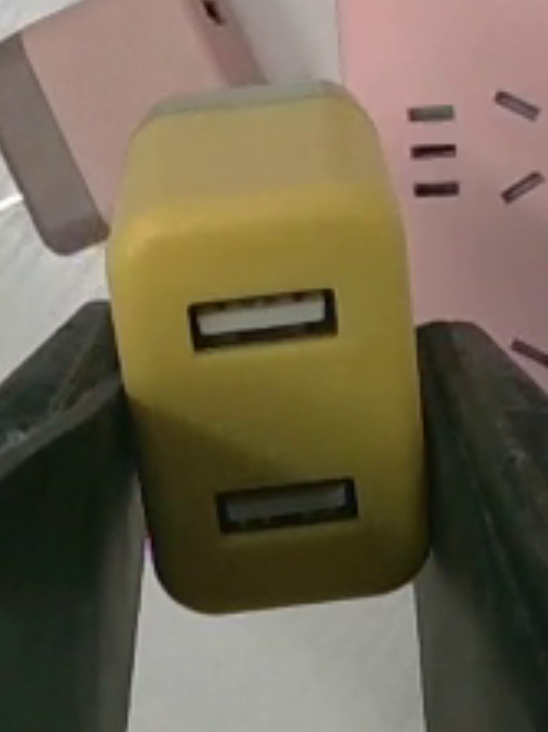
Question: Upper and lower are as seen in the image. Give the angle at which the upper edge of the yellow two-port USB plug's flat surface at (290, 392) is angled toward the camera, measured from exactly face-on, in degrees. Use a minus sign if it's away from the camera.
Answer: 23

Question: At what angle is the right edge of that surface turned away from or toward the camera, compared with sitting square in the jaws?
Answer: Away from the camera by 4°

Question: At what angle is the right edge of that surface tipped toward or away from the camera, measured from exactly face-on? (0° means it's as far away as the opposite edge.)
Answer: Away from the camera by 4°

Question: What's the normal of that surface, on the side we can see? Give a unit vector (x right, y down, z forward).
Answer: x=0.05, y=0.37, z=-0.93

